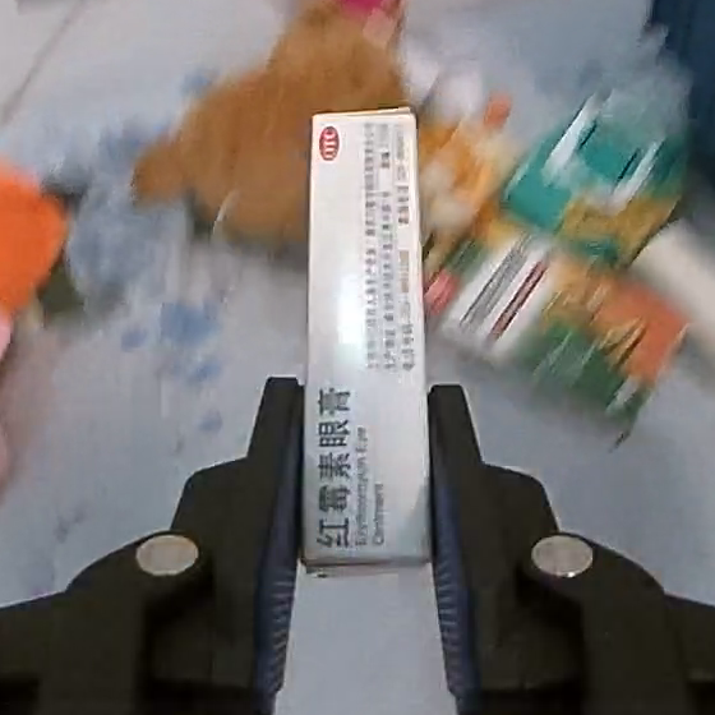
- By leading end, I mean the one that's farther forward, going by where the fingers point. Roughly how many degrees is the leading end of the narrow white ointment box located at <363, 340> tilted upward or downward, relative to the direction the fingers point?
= Up by 43 deg
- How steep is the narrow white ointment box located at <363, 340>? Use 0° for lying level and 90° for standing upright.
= 16 deg
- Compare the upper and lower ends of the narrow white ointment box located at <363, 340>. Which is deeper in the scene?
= Upper
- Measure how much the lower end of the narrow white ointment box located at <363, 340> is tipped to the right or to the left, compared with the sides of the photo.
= Left by 2 deg
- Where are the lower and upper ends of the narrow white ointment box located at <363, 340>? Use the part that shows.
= <356, 573> and <370, 105>
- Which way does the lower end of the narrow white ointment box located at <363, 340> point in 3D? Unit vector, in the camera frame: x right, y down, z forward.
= [-0.03, 0.94, -0.35]
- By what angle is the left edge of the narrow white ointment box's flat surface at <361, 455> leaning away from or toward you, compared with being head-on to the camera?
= Away by 10 deg
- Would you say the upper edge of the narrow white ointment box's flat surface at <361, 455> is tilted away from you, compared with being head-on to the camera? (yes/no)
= Yes
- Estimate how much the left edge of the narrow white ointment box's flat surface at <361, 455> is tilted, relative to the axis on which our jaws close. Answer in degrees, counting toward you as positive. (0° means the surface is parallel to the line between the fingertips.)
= -11
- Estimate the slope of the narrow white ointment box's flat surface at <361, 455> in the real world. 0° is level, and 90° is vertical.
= 21 deg
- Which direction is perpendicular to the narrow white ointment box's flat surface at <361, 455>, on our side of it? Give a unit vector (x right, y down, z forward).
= [-0.17, -0.30, -0.94]
